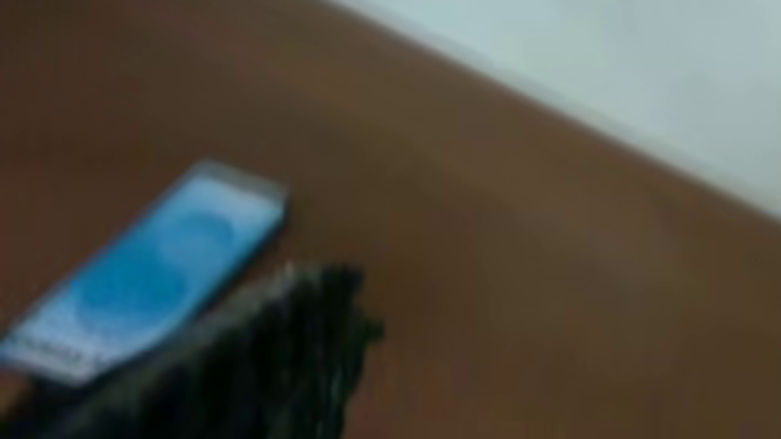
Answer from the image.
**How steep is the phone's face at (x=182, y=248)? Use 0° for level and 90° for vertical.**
2 degrees

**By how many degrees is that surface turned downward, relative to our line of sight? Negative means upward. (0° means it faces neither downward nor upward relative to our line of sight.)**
-40

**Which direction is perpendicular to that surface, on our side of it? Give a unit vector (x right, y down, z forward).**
x=0.08, y=-0.65, z=-0.75

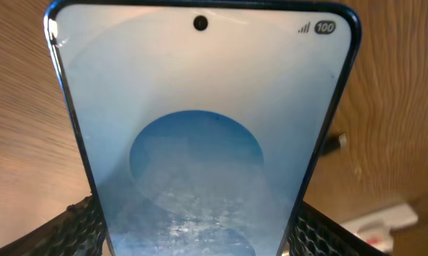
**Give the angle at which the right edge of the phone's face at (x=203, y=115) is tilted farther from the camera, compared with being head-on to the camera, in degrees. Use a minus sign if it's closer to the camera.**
-2

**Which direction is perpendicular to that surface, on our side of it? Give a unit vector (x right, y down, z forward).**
x=0.00, y=0.47, z=-0.88

